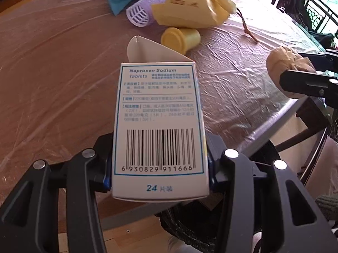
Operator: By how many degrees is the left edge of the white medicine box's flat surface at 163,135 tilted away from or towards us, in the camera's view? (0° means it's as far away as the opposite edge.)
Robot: towards by 2°
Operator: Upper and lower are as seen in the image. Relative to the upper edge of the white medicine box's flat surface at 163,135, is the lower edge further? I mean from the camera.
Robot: no
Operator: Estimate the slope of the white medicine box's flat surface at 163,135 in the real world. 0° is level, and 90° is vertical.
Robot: 7°
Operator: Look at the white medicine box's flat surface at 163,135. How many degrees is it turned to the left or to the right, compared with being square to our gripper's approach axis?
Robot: left by 1°
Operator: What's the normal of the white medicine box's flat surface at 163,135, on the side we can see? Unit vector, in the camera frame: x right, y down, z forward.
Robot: x=0.06, y=-0.26, z=-0.96
